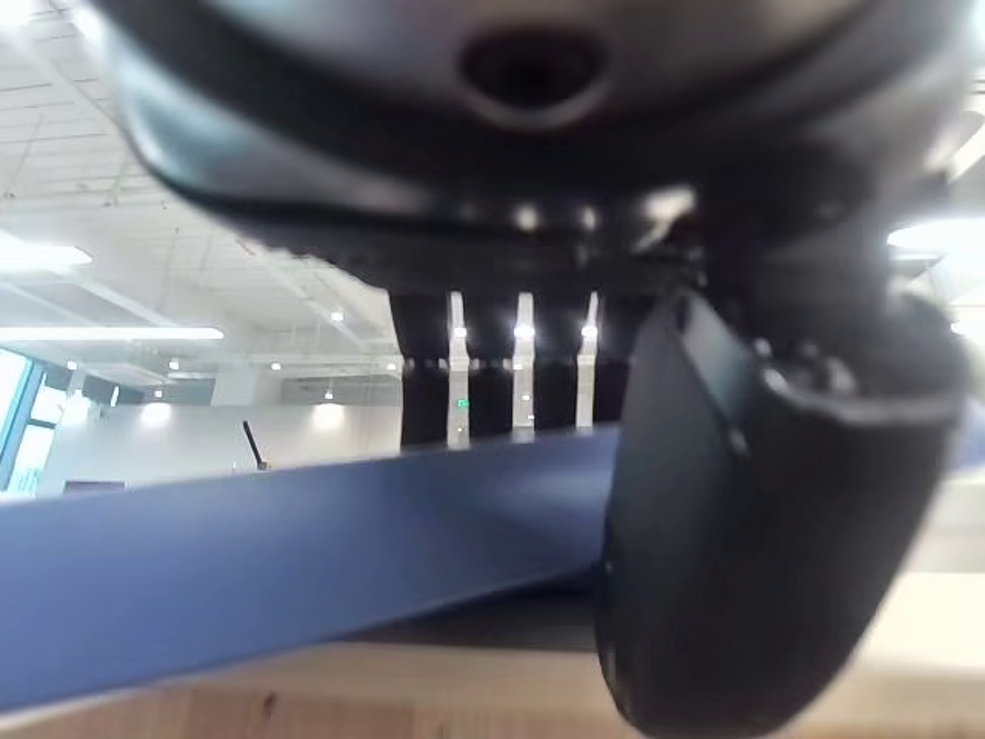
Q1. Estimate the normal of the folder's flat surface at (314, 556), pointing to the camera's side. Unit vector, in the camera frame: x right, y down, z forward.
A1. x=0.15, y=-0.46, z=-0.87

